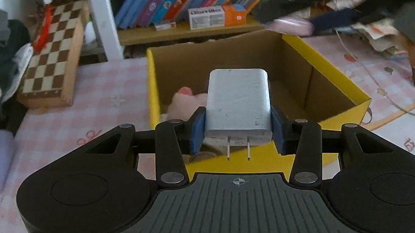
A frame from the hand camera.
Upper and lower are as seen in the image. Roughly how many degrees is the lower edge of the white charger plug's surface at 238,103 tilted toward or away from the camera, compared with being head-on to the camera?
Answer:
38° toward
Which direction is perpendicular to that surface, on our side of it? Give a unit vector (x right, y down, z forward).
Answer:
[-0.16, -0.57, -0.80]
